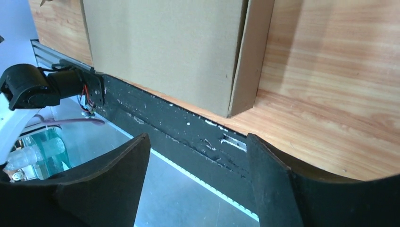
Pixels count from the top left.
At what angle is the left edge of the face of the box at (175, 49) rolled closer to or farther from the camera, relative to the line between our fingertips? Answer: farther by 36 deg
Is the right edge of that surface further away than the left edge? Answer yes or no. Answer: no
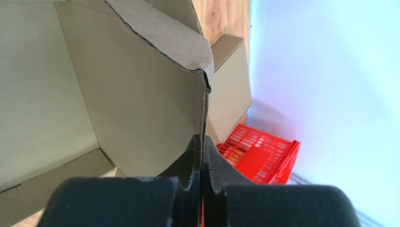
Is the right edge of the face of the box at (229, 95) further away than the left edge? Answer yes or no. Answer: yes
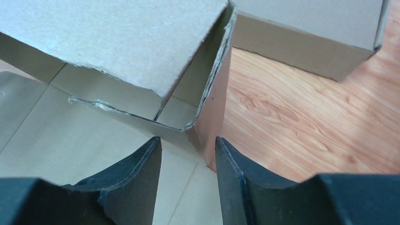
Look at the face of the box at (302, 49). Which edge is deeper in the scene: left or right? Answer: left
